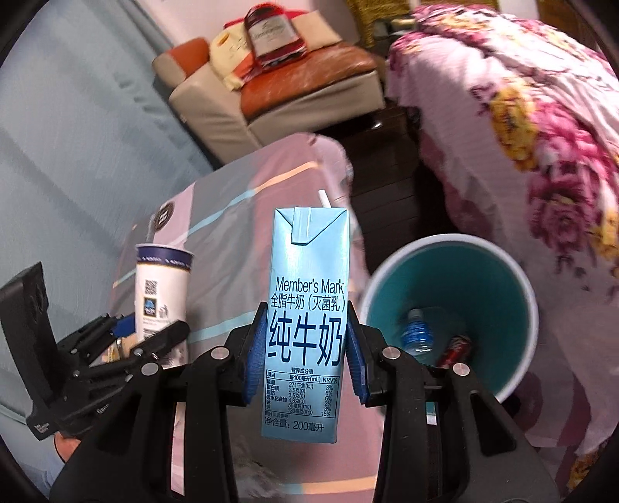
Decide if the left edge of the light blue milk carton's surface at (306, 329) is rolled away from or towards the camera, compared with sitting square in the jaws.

Away from the camera

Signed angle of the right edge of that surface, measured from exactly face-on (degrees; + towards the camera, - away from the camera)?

8

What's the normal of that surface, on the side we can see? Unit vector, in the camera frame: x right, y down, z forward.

x=-0.13, y=-0.24, z=-0.96

